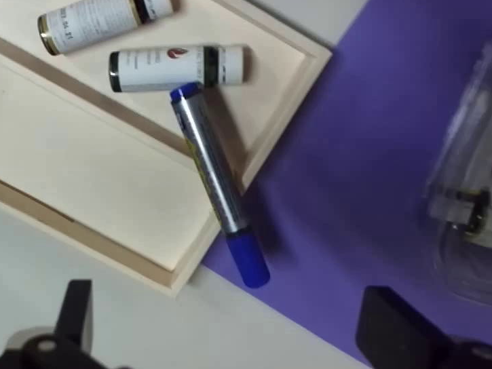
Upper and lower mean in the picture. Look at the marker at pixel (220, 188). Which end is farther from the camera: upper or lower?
the lower end

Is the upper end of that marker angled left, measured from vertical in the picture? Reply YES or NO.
YES

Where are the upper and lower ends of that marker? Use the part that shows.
(180, 87) and (260, 287)

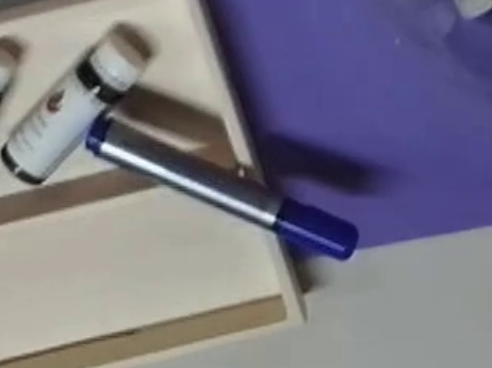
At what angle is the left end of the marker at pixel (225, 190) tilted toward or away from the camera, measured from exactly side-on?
toward the camera by 3°

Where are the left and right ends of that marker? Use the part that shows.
(89, 128) and (354, 249)

